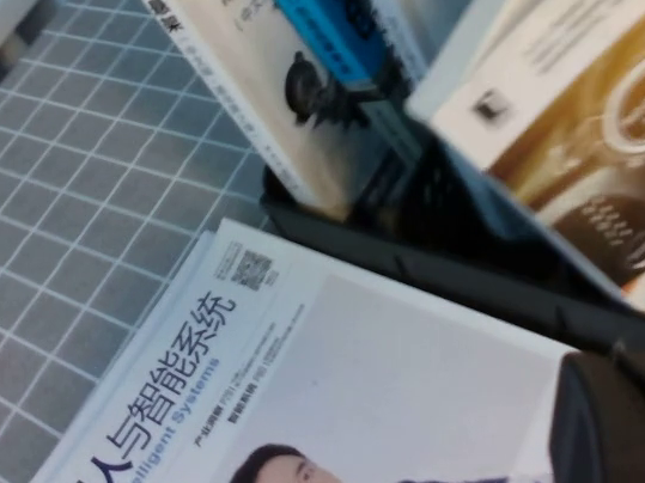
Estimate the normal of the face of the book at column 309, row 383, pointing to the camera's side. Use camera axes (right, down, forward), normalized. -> x=-0.32, y=-0.51, z=-0.80
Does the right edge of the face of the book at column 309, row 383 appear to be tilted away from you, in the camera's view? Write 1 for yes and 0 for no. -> 0
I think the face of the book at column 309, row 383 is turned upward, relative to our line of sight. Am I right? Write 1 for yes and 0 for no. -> 1
